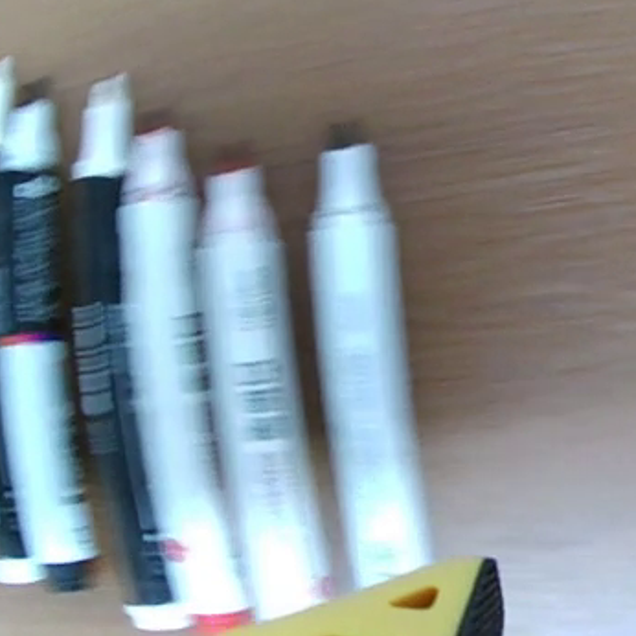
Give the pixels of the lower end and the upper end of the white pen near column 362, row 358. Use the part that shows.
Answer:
column 393, row 584 and column 349, row 126
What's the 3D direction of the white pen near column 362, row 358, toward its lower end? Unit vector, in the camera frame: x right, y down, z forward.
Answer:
x=0.06, y=1.00, z=-0.07
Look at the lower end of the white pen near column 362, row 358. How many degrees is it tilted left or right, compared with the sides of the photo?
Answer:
6 degrees right.
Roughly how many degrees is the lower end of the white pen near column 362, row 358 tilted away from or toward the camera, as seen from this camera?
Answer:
1 degree toward.
